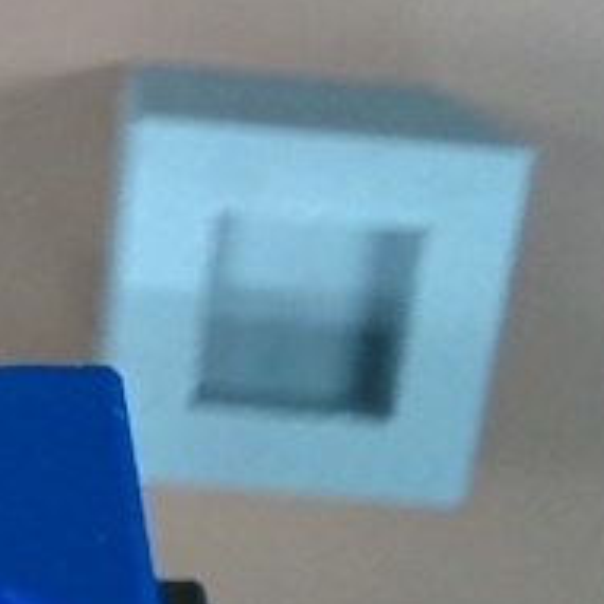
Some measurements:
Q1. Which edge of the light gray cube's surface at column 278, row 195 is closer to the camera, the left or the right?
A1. Left

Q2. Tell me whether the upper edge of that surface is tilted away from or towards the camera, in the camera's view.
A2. Towards

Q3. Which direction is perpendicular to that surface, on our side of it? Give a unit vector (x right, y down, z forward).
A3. x=0.19, y=0.36, z=-0.91

